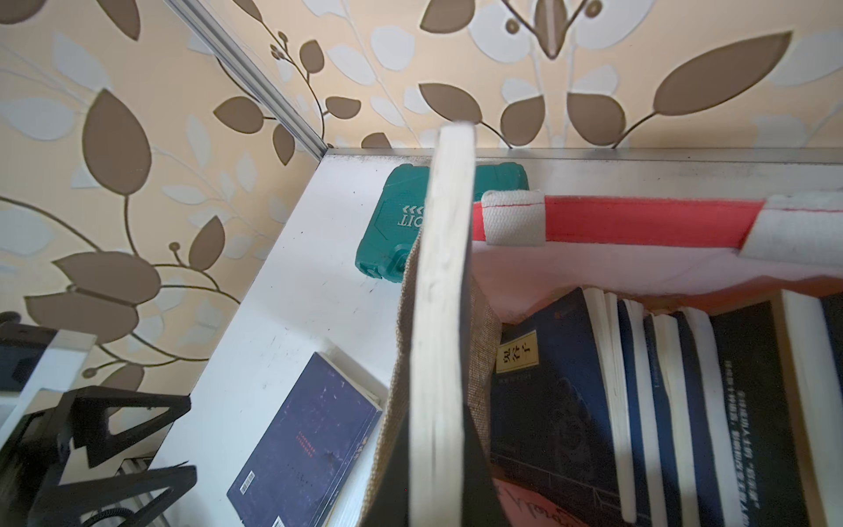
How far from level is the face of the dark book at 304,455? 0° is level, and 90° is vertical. 1 degree
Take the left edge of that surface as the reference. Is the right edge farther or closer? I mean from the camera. Closer
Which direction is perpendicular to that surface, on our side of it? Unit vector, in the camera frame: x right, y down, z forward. [-0.42, -0.43, -0.80]
